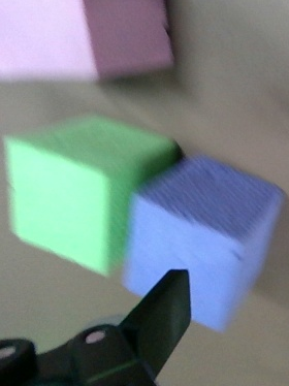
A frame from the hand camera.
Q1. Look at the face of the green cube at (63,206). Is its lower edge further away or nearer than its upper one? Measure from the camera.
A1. Further away.

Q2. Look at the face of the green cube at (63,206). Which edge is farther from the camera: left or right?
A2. Left.

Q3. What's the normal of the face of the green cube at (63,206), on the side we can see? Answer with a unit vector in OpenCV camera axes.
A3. (-0.57, 0.37, -0.73)

